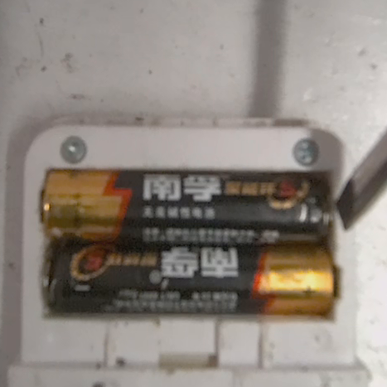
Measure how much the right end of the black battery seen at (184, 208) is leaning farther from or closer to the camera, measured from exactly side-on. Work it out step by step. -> Ends: right (331, 209); left (40, 207)
Axis, left to right (right, down, forward): (1.00, 0.00, 0.05)
Result: 2° farther from the camera
